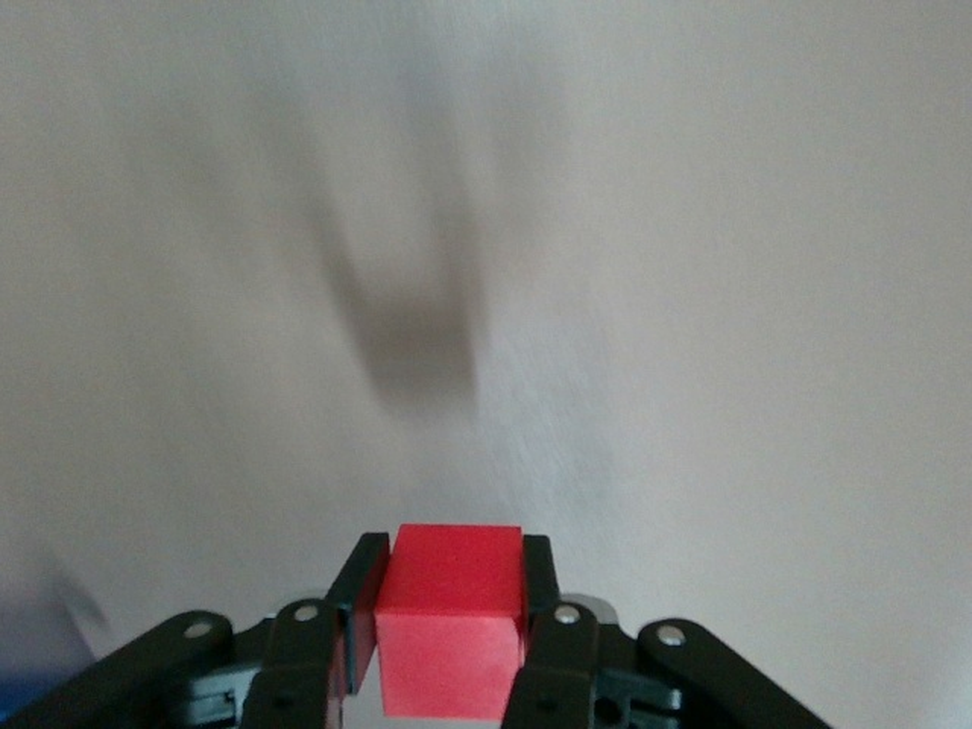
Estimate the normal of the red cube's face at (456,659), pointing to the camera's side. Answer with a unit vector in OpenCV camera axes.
[-0.07, 0.28, -0.96]
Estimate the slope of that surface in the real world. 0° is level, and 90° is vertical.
8 degrees
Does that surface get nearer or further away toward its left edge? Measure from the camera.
further away
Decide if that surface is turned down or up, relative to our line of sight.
down
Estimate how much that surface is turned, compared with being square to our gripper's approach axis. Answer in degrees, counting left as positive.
4
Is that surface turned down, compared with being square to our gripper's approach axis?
yes
